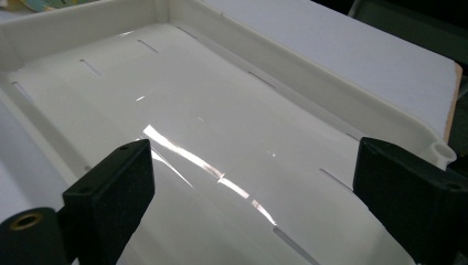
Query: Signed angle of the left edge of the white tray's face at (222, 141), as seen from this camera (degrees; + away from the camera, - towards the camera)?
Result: -8
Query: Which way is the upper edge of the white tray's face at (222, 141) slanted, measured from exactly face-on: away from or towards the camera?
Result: Away from the camera
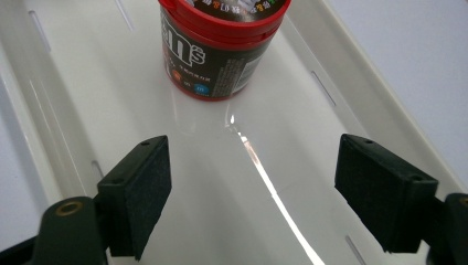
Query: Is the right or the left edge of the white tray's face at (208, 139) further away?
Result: The right edge
